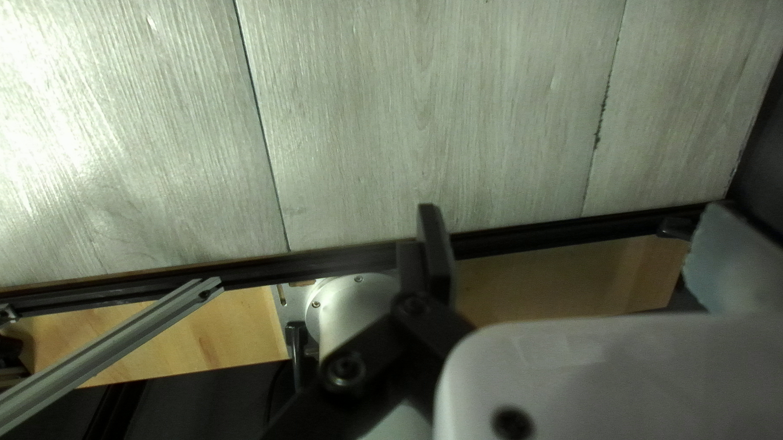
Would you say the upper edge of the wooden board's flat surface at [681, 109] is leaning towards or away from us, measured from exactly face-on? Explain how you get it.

Normal (right, down, forward): [0.13, 0.54, -0.83]
Result: Towards us.

